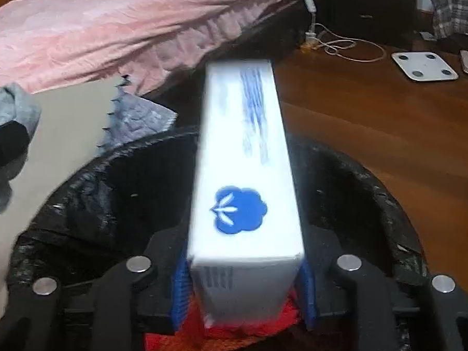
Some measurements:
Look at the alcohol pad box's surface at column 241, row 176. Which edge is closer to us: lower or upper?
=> Lower
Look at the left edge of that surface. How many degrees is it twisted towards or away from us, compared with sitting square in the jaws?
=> Away by 1 degree
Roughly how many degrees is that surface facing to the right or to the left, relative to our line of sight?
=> Left by 2 degrees
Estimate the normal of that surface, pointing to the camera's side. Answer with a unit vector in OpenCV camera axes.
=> [-0.04, -0.56, -0.83]
